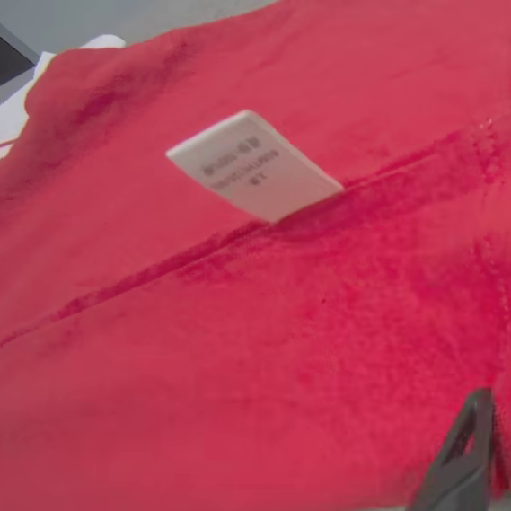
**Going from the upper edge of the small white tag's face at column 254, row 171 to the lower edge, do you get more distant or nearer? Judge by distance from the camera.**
More distant.

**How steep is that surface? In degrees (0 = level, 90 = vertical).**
73 degrees.

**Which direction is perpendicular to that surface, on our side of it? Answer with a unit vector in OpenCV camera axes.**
x=0.27, y=0.83, z=-0.49

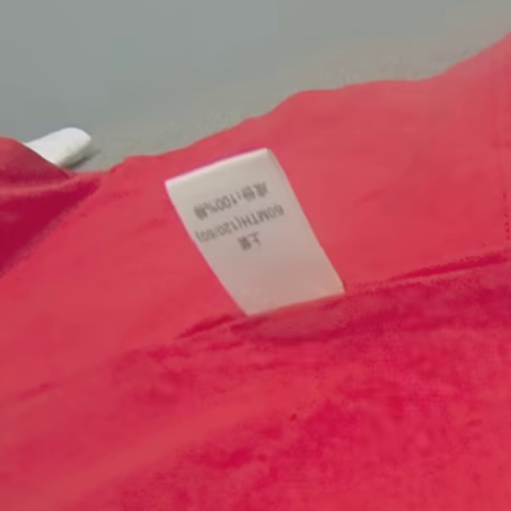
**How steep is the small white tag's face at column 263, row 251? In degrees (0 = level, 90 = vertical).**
88 degrees.

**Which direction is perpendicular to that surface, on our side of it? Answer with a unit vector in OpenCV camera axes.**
x=-0.08, y=0.56, z=-0.83

